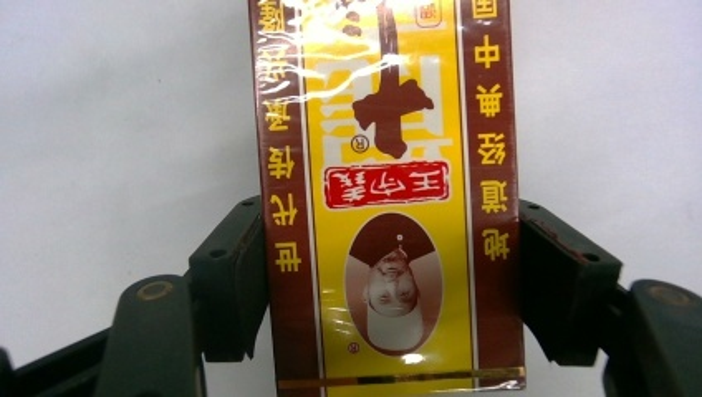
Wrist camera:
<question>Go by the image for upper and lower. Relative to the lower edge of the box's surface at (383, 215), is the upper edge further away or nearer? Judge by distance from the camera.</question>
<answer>nearer</answer>
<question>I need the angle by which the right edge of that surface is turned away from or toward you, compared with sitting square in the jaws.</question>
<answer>0°</answer>
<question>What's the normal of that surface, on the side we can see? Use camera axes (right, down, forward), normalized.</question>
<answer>[0.00, 0.09, -1.00]</answer>
